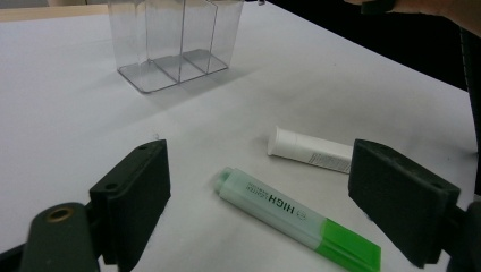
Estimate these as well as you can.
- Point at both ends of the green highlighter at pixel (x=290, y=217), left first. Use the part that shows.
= (x=218, y=176) and (x=380, y=268)
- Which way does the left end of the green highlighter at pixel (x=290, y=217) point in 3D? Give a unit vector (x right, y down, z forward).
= (-0.87, -0.45, 0.21)
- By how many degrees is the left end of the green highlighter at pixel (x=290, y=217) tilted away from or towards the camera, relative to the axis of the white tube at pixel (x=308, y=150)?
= 15° away
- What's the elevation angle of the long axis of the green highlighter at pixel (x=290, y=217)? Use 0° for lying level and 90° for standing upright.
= 0°
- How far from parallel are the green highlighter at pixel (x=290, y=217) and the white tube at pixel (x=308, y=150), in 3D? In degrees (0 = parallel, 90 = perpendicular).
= 23°
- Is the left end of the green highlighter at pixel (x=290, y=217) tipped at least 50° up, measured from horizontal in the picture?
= No
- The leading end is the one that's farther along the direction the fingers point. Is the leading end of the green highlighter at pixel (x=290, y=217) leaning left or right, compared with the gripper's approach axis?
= Left
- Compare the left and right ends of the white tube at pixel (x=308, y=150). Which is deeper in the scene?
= Right
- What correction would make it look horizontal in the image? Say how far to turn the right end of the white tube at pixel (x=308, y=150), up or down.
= Turn it 13° up
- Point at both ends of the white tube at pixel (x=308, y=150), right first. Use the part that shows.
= (x=352, y=160) and (x=268, y=140)
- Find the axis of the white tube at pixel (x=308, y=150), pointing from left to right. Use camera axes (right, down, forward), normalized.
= (0.97, 0.23, 0.11)
